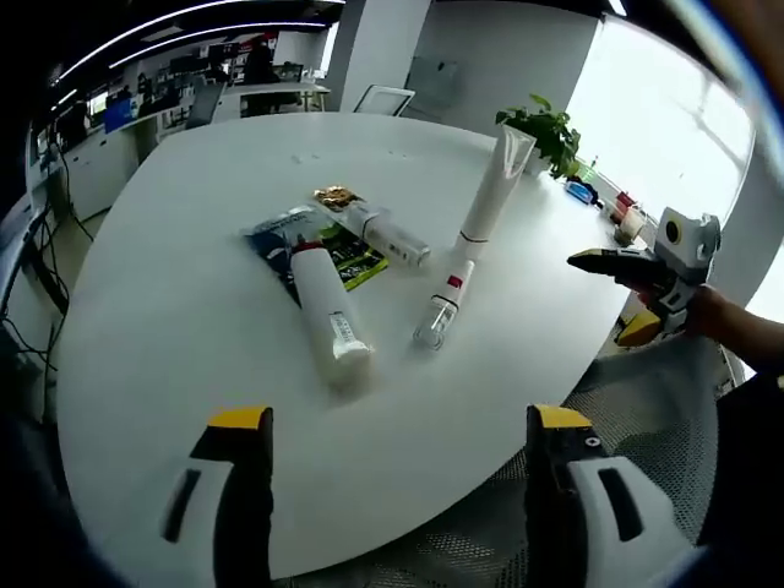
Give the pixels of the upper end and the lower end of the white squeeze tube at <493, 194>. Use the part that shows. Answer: <522, 132> and <462, 256>
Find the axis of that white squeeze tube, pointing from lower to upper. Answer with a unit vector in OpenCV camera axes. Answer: (0.24, -0.68, -0.69)
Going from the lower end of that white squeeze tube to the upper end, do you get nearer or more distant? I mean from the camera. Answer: Nearer.
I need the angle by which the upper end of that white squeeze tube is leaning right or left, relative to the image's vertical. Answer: 26° right.
